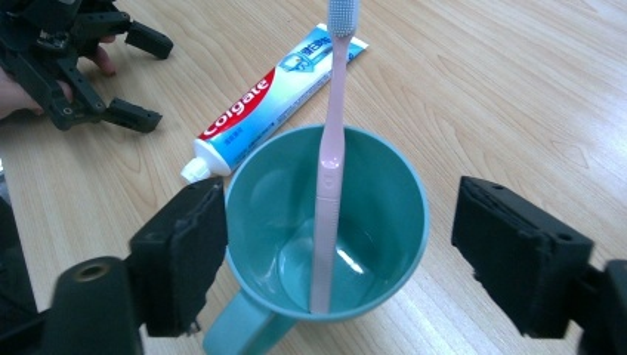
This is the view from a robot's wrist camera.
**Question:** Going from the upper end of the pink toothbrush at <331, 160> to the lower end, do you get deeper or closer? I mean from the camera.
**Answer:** Deeper.

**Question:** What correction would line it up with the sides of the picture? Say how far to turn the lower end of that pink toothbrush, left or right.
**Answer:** Turn it right by 5°.

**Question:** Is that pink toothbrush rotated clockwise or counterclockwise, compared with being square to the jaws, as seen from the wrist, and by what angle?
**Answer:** Clockwise by 3°.

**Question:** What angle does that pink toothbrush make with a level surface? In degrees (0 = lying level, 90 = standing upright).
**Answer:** 50°.

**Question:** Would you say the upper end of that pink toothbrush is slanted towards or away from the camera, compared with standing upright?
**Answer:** Away from the camera.

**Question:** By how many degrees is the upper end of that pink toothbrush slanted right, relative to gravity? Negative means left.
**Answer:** 10

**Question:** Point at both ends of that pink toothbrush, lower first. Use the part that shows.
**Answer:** <319, 313> and <344, 0>

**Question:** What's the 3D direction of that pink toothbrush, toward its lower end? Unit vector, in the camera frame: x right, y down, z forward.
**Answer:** [-0.05, 0.92, 0.38]

